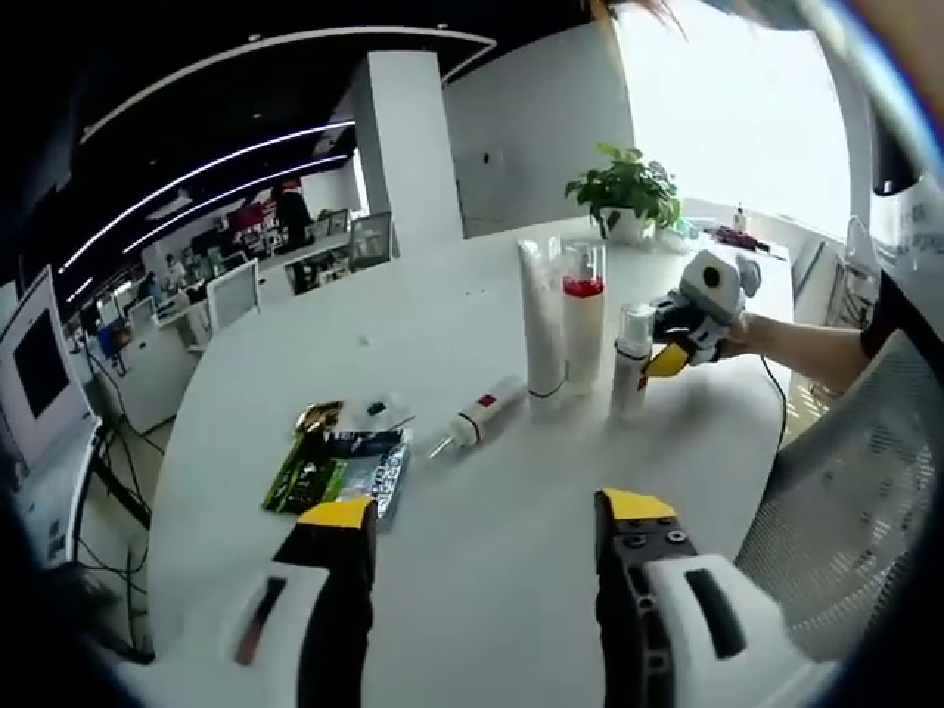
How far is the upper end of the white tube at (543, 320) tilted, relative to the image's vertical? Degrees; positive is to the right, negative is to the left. -4
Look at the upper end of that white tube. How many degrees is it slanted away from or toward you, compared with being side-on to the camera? toward by 28°
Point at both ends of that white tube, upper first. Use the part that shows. (536, 239) and (546, 401)
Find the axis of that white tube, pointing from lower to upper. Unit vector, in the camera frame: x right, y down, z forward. x=-0.16, y=-0.84, z=-0.51
